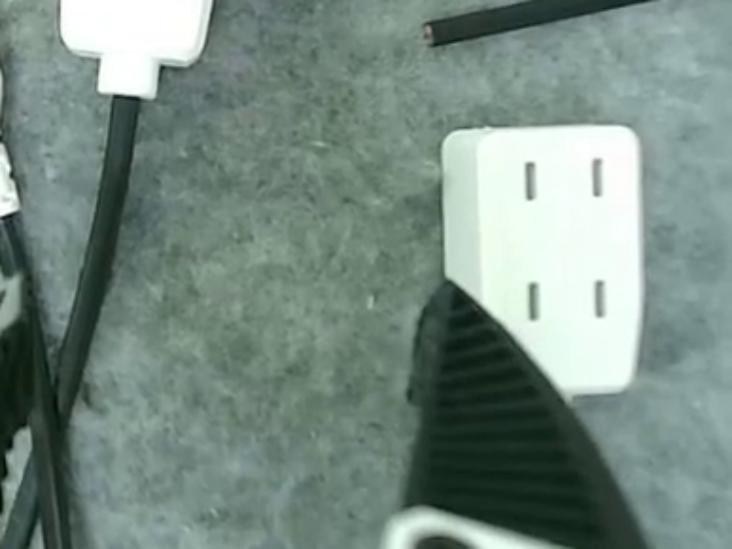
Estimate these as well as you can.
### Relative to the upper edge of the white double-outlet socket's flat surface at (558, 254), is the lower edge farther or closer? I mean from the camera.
farther

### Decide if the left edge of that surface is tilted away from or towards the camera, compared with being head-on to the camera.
towards the camera

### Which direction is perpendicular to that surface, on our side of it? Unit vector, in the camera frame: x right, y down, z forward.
x=0.26, y=0.16, z=-0.95

